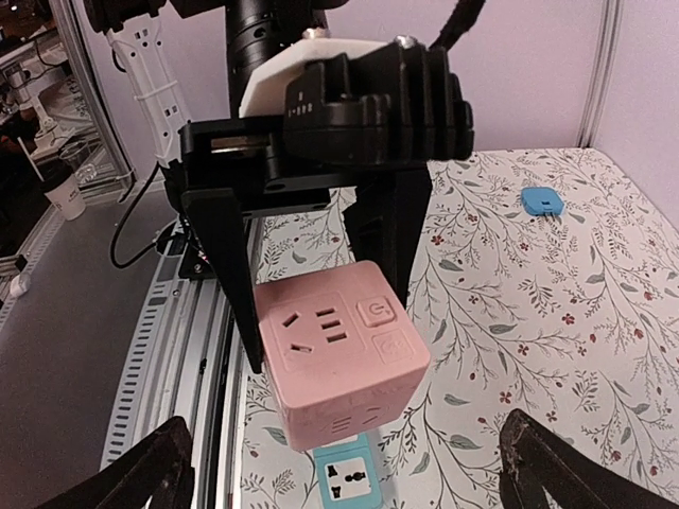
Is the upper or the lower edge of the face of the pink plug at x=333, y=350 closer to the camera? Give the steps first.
Normal (right, down, forward): [0.05, -0.72, -0.70]
Result: lower
